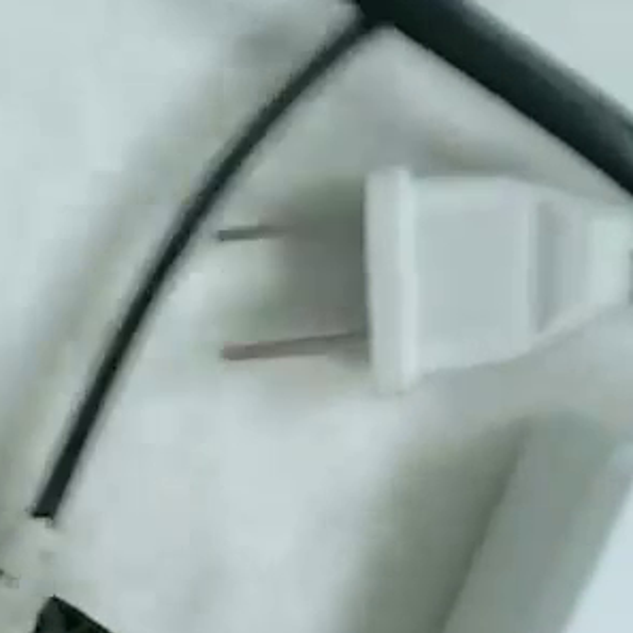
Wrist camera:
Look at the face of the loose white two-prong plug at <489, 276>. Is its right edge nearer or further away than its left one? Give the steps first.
Normal (right, down, forward): x=0.20, y=-0.03, z=-0.98
Result: Further away

